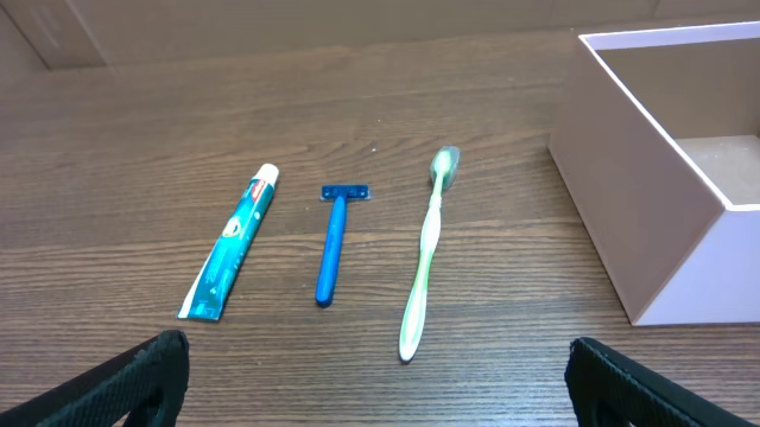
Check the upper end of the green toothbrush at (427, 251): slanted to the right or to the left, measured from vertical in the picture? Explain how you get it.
Ends: upper (447, 145); lower (406, 362)
Result: to the right

